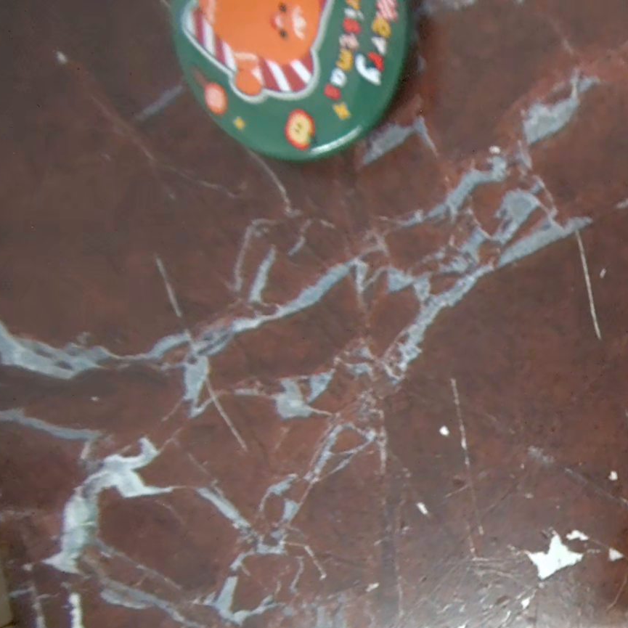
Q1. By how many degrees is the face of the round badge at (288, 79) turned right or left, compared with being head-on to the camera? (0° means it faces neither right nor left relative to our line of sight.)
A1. left by 40°

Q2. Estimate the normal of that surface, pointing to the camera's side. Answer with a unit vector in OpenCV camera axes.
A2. x=-0.63, y=-0.01, z=-0.77

